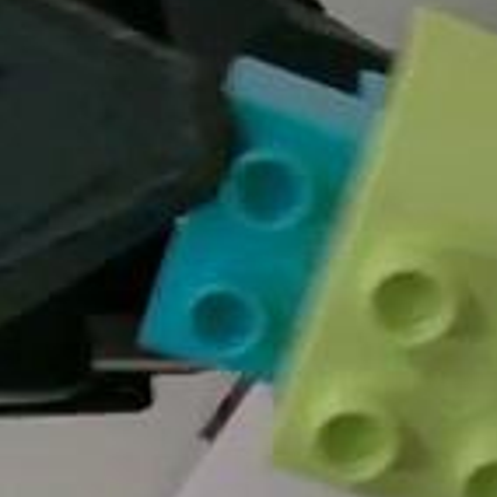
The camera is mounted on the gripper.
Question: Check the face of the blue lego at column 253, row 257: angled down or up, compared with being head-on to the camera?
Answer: down

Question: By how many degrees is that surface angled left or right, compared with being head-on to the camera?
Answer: left by 5 degrees

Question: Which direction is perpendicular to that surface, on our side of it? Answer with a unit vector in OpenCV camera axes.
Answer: [-0.09, 0.26, -0.96]

